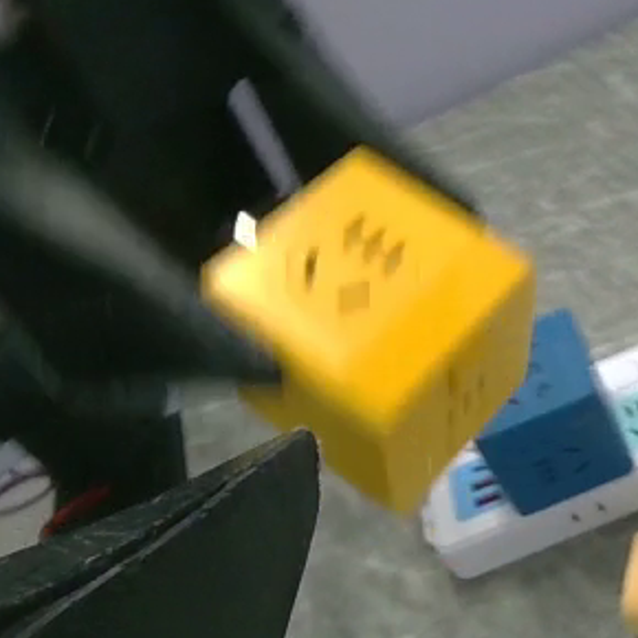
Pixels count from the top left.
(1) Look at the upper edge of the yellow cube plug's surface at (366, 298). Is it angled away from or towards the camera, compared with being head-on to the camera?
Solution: Away from the camera
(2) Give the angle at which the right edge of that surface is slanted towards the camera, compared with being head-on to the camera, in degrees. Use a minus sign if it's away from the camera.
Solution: 3
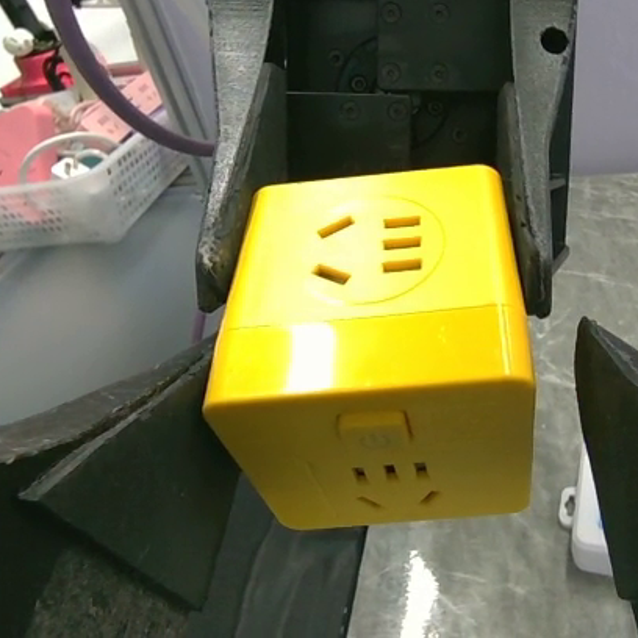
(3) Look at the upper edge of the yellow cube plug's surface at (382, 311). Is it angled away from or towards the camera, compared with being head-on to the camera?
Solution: Away from the camera
